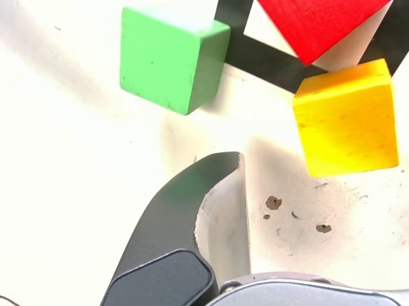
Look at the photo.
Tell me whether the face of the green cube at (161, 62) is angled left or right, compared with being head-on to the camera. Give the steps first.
Normal (right, down, forward): [-0.40, 0.44, -0.80]
Result: Left
